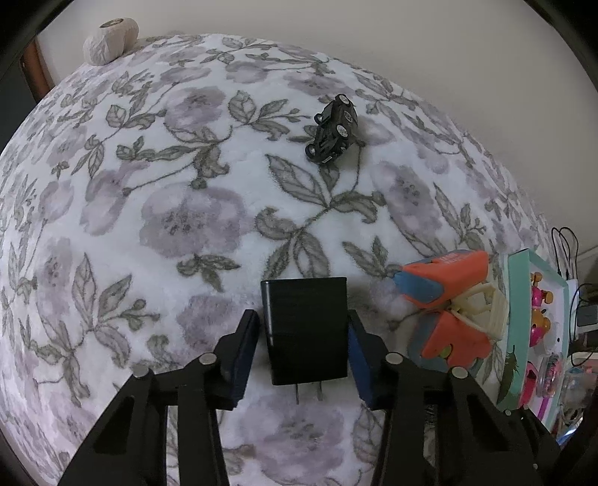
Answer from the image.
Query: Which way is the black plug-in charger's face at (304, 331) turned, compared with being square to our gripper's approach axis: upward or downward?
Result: up
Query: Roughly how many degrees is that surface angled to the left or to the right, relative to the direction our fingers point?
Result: 6 degrees right
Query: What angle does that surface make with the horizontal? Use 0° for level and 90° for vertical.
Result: 11 degrees
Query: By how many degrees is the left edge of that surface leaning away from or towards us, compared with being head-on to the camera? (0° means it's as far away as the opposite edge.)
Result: 8 degrees towards
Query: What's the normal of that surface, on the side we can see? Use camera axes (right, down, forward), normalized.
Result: x=0.11, y=-0.15, z=-0.98
